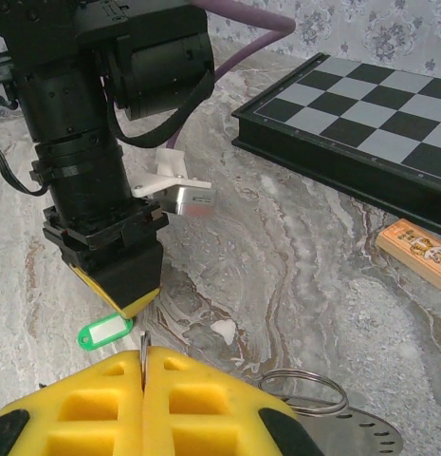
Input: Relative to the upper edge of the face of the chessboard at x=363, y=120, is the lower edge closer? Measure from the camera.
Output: Yep.
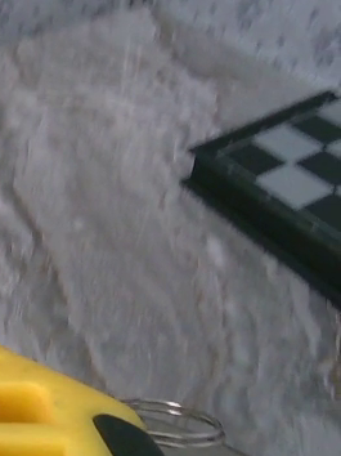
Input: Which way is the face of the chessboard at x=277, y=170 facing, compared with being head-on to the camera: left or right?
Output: Right.
